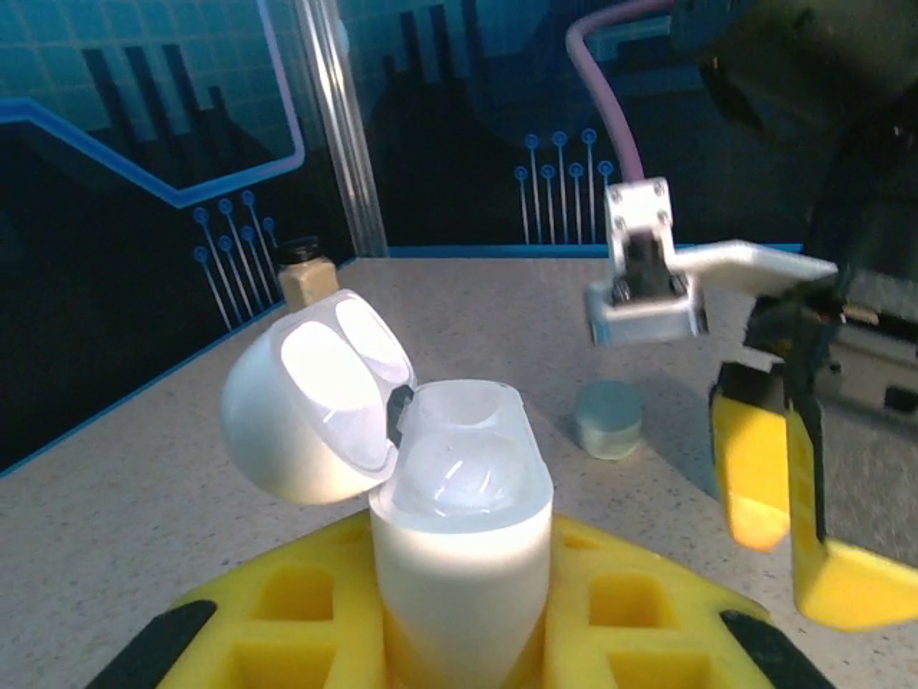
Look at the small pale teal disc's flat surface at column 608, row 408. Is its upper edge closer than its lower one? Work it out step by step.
Normal (right, down, forward): [-0.13, -0.86, -0.48]
Result: no
